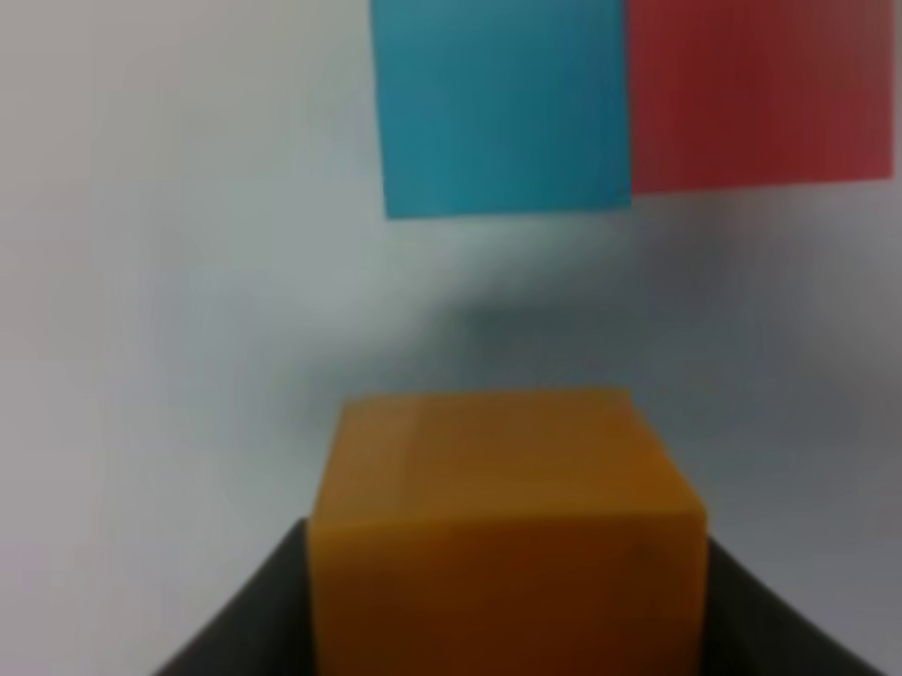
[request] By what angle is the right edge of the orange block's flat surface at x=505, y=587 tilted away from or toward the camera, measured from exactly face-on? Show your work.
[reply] Normal (right, down, forward): x=0.02, y=0.17, z=-0.99
Result: 5° away from the camera.
